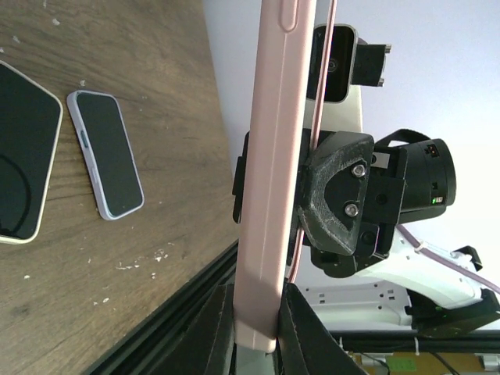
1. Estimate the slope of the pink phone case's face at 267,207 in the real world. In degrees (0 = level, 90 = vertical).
77 degrees
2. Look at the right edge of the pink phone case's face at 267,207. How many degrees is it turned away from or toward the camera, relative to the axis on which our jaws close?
Toward by 2 degrees
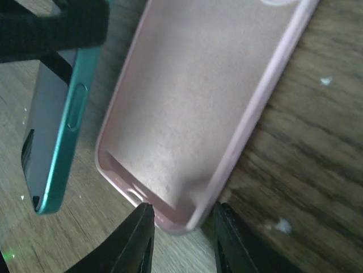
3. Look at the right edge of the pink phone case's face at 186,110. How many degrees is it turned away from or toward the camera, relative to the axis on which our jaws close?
Toward by 29 degrees
